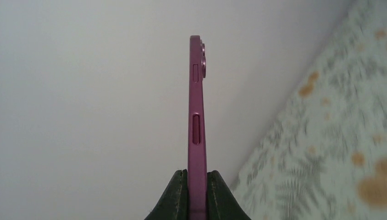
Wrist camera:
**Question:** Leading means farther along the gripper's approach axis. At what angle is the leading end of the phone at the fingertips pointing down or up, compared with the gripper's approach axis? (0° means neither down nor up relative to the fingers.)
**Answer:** Up by 26°

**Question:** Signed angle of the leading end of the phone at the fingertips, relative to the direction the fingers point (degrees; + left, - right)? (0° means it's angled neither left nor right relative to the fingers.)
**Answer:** 0

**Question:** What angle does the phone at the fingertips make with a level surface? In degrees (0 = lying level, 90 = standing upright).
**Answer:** 9°

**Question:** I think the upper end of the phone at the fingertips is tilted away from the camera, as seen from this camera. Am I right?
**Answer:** Yes

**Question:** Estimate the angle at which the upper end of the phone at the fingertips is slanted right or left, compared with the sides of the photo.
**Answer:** 0°

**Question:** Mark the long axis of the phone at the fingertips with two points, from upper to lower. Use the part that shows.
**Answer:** x=196, y=35 and x=197, y=219

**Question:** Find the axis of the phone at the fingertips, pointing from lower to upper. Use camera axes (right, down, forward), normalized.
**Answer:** x=0.01, y=-0.78, z=0.62

